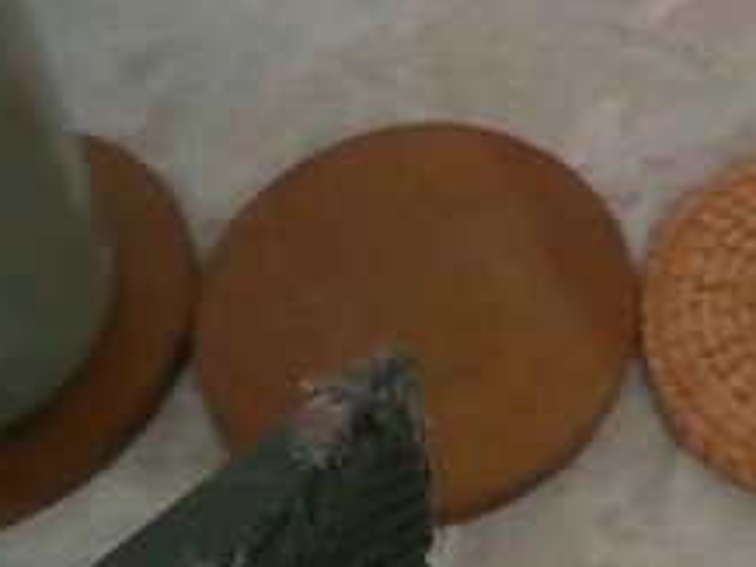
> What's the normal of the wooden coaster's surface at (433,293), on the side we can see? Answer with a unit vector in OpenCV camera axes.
x=-0.09, y=-0.51, z=-0.86
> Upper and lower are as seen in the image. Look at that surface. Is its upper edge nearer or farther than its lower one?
farther
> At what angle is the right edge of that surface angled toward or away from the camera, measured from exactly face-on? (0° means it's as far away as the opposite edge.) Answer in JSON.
{"direction": "toward", "degrees": 4}
